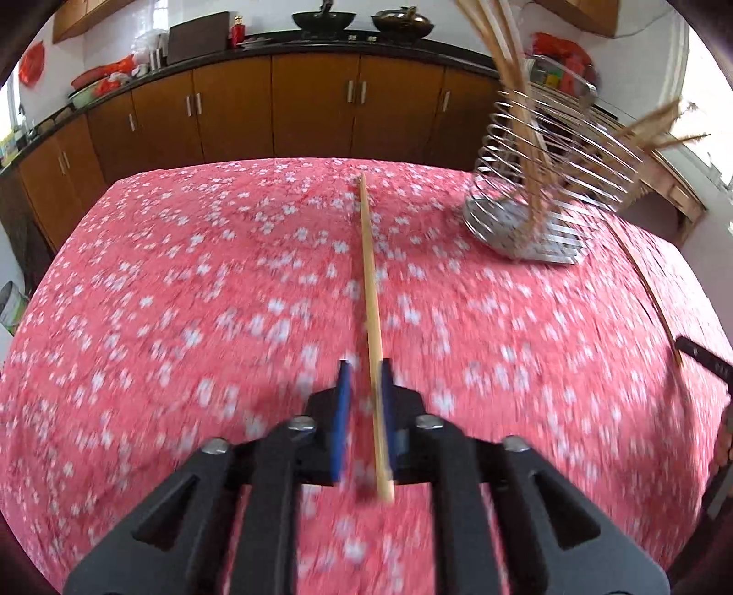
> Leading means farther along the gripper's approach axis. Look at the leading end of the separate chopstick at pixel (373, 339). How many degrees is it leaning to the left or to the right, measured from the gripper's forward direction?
To the left by 3 degrees
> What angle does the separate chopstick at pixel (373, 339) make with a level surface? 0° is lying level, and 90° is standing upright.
0 degrees
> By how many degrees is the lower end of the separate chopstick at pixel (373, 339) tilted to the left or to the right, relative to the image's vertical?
To the right by 4 degrees
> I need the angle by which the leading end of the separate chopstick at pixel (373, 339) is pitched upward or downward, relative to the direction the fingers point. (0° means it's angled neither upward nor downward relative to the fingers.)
Upward by 37 degrees
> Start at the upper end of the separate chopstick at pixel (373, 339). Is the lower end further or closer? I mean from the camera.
Closer
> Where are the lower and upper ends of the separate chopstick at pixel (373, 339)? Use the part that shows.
(383, 503) and (362, 173)
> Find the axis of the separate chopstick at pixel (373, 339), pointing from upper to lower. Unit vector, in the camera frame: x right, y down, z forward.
(0.04, 0.79, -0.61)
